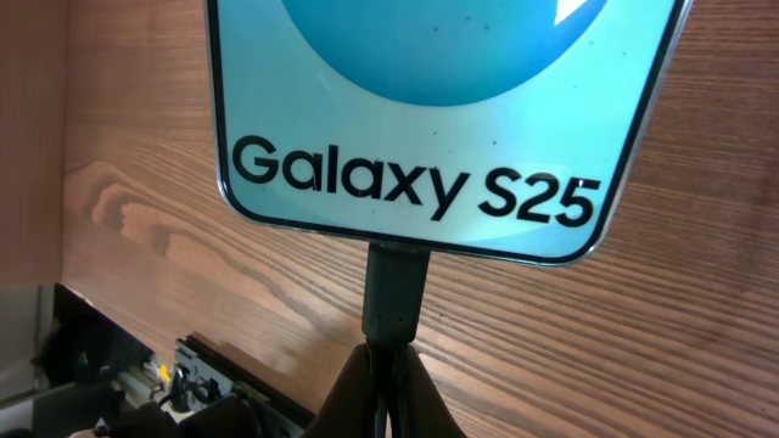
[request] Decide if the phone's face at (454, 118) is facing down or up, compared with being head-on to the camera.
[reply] Down.
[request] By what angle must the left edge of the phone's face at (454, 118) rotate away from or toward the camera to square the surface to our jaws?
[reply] Turn it 7° toward the camera.
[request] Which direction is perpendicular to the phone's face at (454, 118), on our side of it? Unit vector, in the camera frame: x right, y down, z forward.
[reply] [-0.12, 0.39, -0.91]
